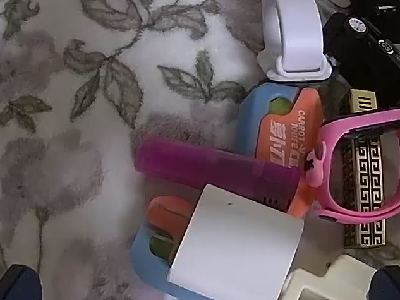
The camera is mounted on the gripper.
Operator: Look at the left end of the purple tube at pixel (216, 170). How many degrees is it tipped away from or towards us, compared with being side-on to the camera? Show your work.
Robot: Ends: left (135, 151); right (298, 189)
Axis, right to left (right, down, forward): (-0.85, -0.18, 0.50)
Result: 28° away.
